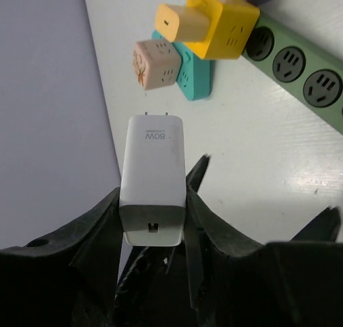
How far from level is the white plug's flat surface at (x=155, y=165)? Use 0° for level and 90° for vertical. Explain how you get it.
Normal (right, down, forward): x=0.02, y=-0.63, z=-0.78
Up: x=-0.80, y=0.20, z=-0.56
Result: 73°

